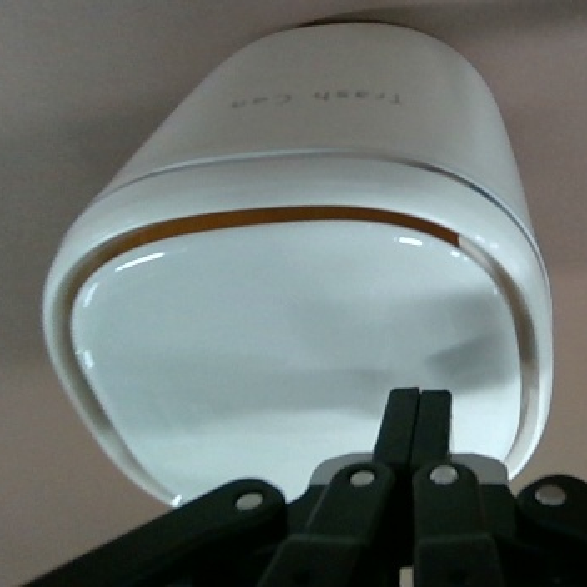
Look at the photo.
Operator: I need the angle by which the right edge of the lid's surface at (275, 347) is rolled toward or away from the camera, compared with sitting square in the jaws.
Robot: 2 deg away from the camera.
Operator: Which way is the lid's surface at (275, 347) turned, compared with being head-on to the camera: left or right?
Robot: Left.
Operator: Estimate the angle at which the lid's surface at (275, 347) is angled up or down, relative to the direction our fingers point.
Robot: 25 deg down.
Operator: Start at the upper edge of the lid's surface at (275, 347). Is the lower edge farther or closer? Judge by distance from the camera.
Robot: Farther.
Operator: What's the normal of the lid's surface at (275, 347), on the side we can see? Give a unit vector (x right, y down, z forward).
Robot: x=-0.16, y=0.66, z=-0.74
